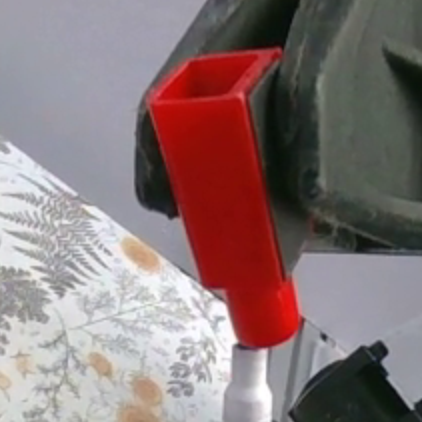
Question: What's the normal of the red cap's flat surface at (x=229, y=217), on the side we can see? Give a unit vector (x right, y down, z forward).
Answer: [-0.29, 0.50, -0.82]

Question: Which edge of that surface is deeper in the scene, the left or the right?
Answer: left

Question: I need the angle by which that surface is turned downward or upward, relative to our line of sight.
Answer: down by 32°

